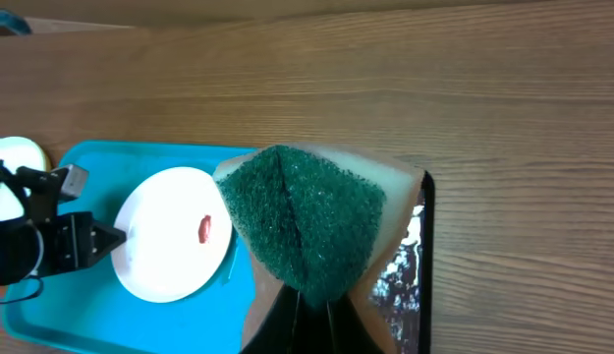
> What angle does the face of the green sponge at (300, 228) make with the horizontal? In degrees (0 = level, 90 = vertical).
19°
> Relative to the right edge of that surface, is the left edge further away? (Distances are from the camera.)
Yes
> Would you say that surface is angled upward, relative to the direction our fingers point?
Yes
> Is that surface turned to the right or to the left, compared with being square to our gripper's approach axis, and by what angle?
11° left
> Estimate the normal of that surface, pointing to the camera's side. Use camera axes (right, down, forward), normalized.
x=-0.18, y=-0.01, z=-0.98
